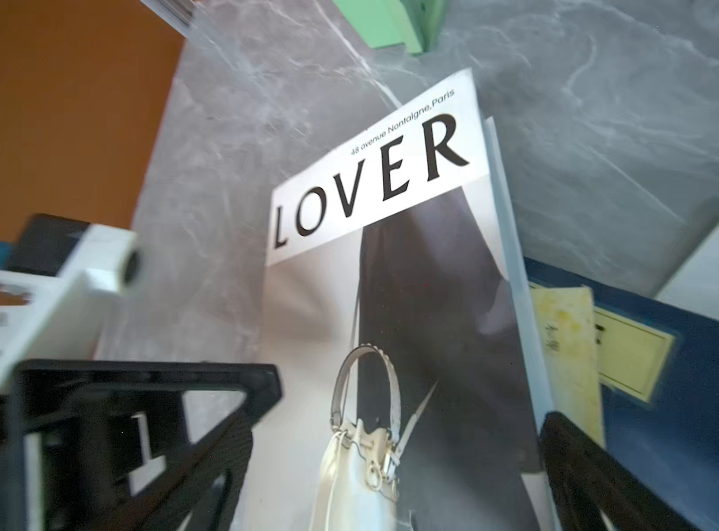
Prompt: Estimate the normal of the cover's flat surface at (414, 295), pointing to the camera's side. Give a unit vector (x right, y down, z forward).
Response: [-0.67, -0.22, -0.71]

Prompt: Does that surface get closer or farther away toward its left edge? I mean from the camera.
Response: Farther away.

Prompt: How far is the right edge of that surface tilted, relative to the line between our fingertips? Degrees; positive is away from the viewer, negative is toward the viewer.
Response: -36

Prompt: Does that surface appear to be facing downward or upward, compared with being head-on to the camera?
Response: Up.

